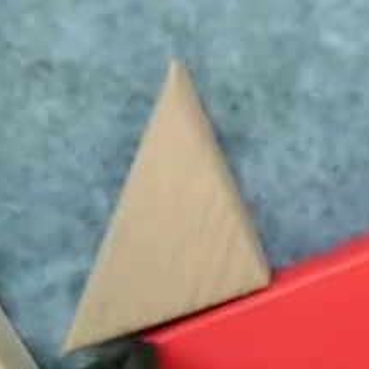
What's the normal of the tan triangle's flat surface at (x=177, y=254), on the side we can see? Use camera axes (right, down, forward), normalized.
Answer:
[-0.25, 0.21, -0.95]
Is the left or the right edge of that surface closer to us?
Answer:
The right edge
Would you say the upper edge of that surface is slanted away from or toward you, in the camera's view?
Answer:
Toward me
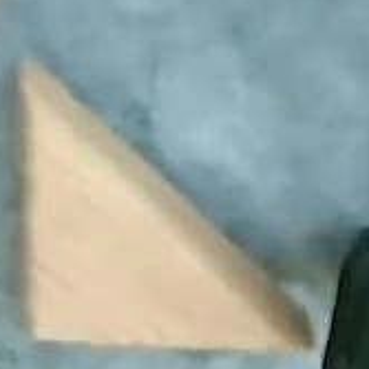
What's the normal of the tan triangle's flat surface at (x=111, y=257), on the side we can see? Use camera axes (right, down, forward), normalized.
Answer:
[0.09, 0.53, -0.84]
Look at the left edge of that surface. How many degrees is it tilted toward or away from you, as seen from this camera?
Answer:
Toward me by 2 deg
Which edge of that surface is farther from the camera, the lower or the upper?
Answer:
The lower edge
